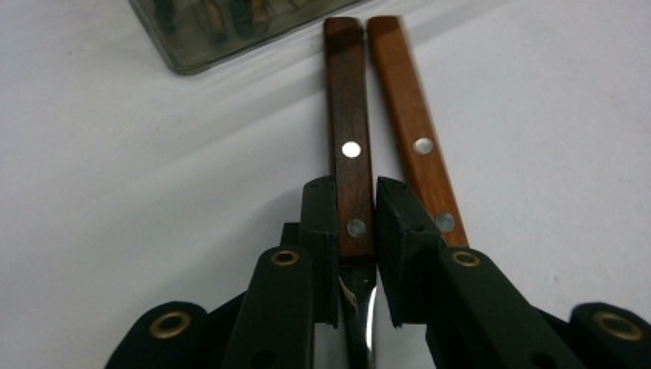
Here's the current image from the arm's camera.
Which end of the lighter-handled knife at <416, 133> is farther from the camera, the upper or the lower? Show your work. Ends: upper <379, 14>; lower <451, 247>
Axis, lower to upper (right, down, forward): (-0.18, -0.92, 0.34)
Result: upper
